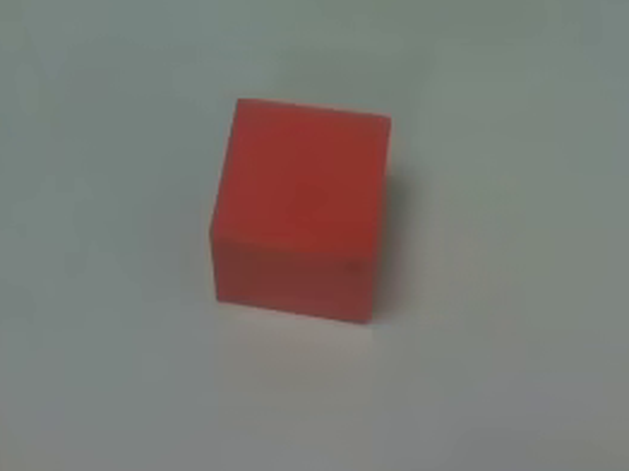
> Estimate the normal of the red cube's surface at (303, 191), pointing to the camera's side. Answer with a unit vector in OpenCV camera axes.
x=0.02, y=-0.42, z=-0.91
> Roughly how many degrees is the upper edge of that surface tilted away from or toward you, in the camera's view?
27 degrees away
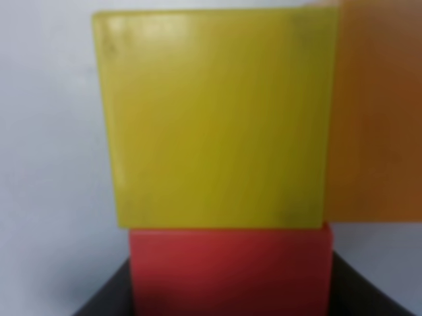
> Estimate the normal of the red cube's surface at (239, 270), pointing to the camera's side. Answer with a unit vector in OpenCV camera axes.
x=-0.05, y=0.28, z=-0.96
